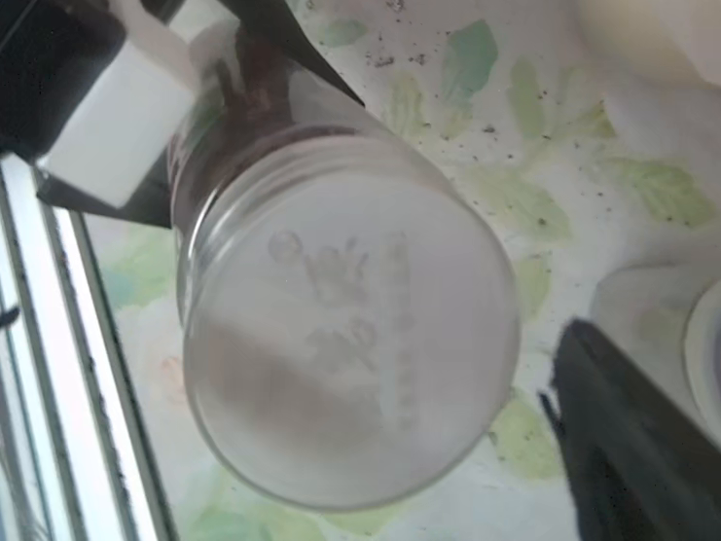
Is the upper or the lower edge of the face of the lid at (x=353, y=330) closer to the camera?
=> The upper edge
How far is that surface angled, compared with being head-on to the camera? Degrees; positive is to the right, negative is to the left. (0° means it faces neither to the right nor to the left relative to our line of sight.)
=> 16
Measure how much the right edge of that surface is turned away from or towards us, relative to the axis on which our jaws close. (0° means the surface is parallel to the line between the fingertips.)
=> Away from us by 7°
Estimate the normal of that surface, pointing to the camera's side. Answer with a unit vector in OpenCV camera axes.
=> (0.24, 0.49, -0.84)
